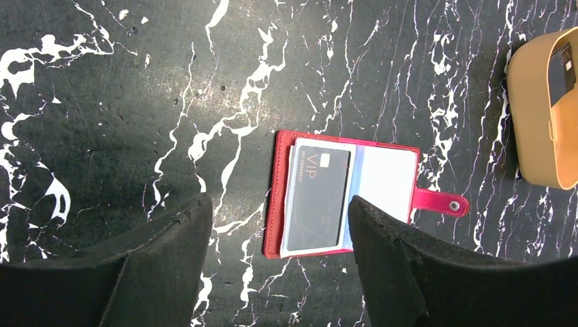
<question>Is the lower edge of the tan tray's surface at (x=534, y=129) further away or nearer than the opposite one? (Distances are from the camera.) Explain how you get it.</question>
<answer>Normal (right, down, forward): [-0.83, 0.46, -0.31]
Result: further away</answer>
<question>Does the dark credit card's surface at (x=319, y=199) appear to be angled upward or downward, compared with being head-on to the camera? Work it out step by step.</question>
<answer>Normal (right, down, forward): [0.49, 0.12, -0.86]
Result: downward</answer>
